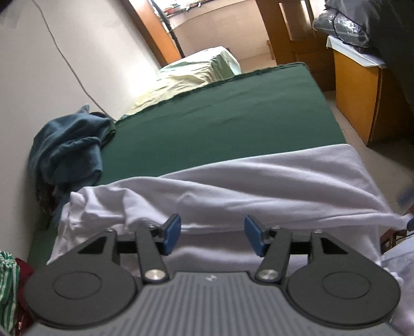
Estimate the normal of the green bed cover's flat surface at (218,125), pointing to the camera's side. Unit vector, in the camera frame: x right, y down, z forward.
x=-0.40, y=-0.59, z=-0.70

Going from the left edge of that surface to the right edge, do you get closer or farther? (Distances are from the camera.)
closer

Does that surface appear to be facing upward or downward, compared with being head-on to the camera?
upward

